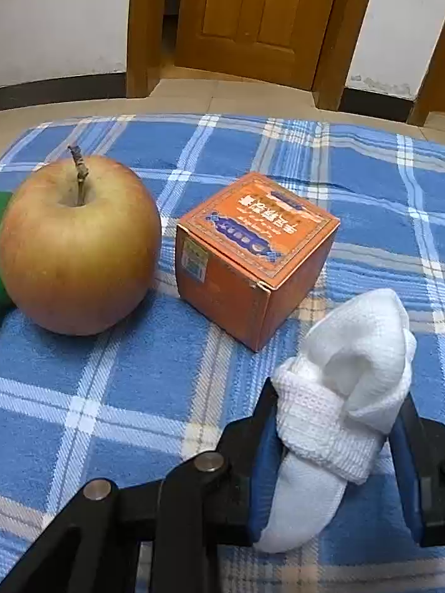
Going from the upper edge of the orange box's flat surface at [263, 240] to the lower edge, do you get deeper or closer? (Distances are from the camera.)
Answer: closer
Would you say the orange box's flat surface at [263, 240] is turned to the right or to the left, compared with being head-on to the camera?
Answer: right
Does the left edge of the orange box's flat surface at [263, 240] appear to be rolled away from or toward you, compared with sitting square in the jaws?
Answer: toward
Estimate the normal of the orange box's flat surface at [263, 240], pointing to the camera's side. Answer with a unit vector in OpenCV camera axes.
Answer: x=0.08, y=-0.57, z=-0.82
